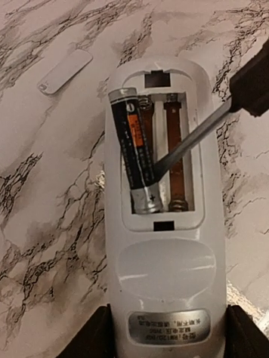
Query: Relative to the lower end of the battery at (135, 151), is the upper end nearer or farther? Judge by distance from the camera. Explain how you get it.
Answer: Ends: upper (121, 88); lower (151, 213)
Axis, lower to upper (right, down, forward): (-0.23, -0.97, 0.08)
Result: Farther.
